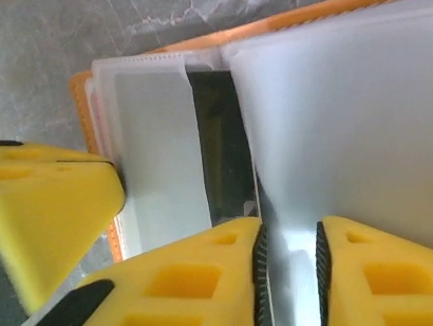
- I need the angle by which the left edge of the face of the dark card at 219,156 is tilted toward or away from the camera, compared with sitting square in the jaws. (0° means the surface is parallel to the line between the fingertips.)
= 20° away from the camera
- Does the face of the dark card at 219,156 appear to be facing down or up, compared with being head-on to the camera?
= down
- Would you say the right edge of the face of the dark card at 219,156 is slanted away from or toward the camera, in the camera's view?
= toward the camera
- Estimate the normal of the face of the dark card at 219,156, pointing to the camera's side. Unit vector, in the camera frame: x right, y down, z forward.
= (-0.50, 0.35, -0.79)
